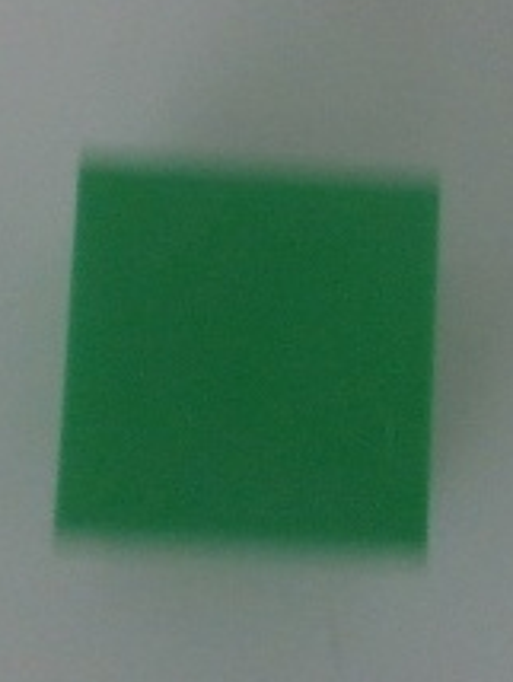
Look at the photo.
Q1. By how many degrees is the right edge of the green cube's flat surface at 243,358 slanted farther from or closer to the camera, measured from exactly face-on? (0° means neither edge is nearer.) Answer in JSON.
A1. {"direction": "farther", "degrees": 2}

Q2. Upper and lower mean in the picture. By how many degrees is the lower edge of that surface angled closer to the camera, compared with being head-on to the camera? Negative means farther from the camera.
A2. 6

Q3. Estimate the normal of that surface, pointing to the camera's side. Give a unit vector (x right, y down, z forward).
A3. [0.05, -0.11, -0.99]

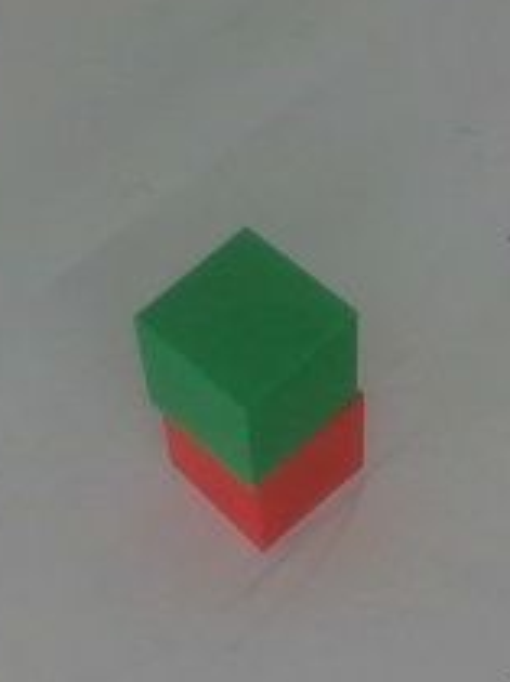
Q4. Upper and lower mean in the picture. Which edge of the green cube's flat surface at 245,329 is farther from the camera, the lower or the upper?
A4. Upper.

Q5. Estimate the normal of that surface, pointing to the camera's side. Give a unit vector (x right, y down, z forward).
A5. [-0.04, -0.50, -0.87]

